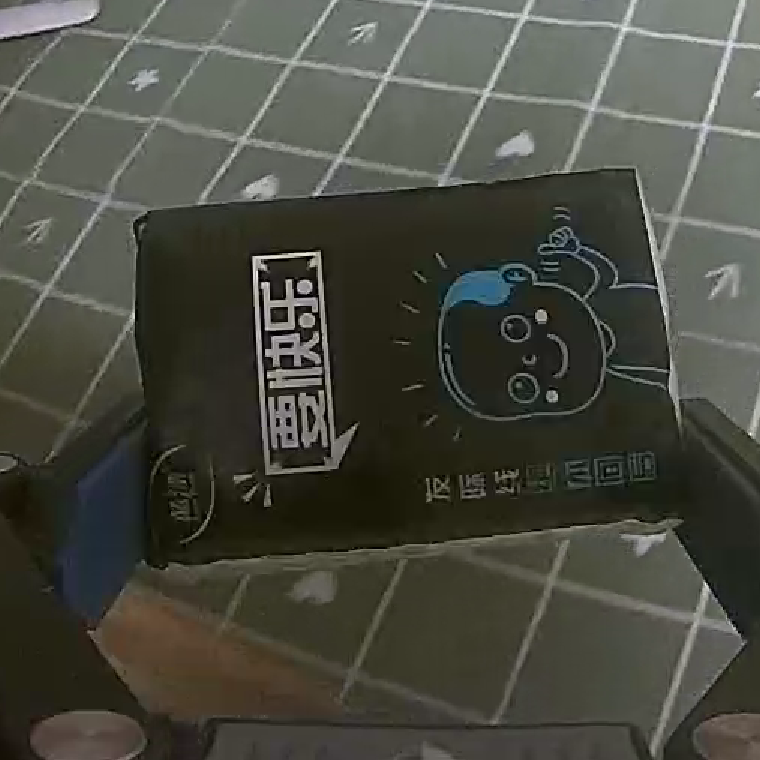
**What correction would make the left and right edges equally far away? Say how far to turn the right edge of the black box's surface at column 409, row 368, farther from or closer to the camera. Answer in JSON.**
{"turn": "farther", "degrees": 1}

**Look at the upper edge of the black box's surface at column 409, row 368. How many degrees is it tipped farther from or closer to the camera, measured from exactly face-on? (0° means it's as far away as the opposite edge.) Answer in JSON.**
{"direction": "farther", "degrees": 13}

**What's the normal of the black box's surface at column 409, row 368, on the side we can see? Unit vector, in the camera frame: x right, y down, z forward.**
(-0.04, -0.21, -0.98)

